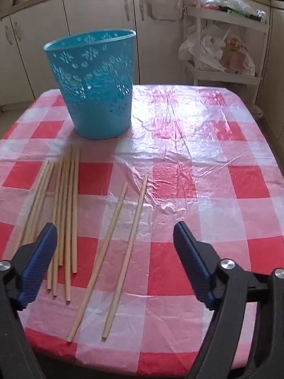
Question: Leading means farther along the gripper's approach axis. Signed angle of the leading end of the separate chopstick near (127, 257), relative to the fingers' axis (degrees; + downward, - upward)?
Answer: -34

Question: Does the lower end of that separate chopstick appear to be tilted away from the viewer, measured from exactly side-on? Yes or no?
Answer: no

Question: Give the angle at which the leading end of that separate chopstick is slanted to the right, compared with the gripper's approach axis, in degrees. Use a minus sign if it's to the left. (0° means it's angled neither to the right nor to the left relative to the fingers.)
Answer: 17

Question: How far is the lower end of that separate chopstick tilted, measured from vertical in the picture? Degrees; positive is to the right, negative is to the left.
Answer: -14

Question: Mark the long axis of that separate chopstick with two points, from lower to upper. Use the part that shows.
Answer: (103, 339) and (146, 172)

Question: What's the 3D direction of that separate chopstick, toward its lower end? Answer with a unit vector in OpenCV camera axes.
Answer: [-0.17, 0.77, -0.62]

